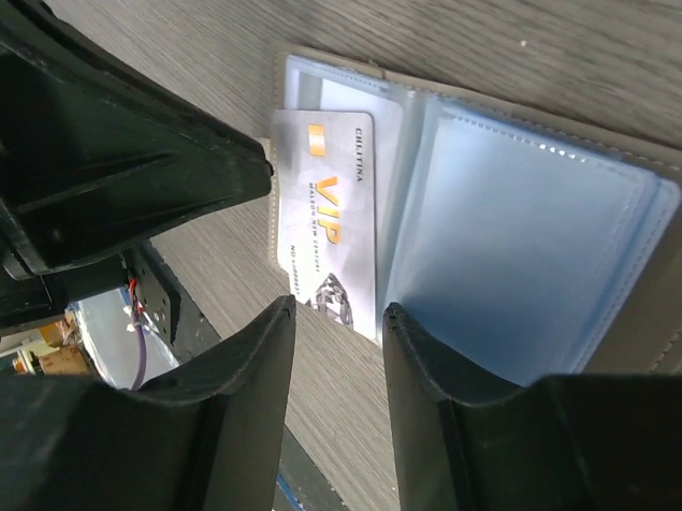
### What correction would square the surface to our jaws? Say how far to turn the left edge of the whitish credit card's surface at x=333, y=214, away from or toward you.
turn it 45 degrees toward me

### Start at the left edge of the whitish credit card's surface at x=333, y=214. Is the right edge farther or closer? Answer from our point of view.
closer

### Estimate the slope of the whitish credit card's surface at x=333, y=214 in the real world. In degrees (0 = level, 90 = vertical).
1 degree

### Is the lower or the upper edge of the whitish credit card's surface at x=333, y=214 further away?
the lower edge

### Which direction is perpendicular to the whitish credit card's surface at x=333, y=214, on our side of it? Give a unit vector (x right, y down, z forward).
(-0.71, 0.30, -0.64)

